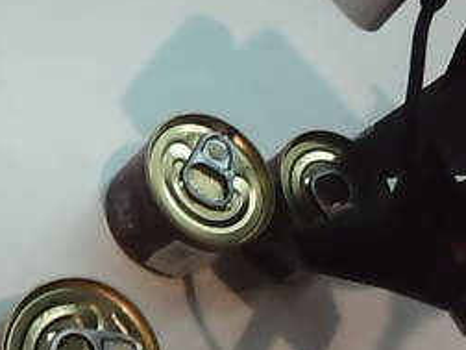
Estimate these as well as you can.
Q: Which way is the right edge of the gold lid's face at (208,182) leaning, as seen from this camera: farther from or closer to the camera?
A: Farther from the camera
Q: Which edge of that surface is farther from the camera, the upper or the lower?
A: The upper edge
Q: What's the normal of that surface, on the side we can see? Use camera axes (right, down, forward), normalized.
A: [0.53, -0.47, -0.70]
